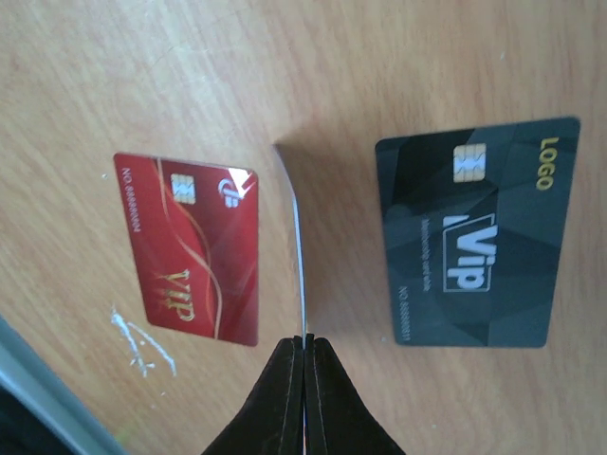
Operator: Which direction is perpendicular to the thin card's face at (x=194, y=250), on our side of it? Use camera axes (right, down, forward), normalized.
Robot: x=-0.21, y=0.50, z=-0.84
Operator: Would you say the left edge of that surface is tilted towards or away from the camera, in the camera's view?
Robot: Away.
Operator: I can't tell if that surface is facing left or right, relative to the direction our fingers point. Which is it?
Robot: Left.
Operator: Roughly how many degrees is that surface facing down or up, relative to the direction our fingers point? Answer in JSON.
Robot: {"direction": "down", "degrees": 5}
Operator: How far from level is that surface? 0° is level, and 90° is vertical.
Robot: 0°.
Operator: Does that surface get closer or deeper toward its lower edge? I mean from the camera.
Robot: Deeper.
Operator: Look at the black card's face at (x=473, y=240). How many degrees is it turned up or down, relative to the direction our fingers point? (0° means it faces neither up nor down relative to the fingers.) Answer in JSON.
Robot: {"direction": "down", "degrees": 5}
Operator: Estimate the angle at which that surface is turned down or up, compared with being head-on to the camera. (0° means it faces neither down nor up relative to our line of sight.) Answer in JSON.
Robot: {"direction": "down", "degrees": 32}
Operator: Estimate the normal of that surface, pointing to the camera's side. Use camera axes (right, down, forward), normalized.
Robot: x=-0.21, y=0.50, z=-0.84
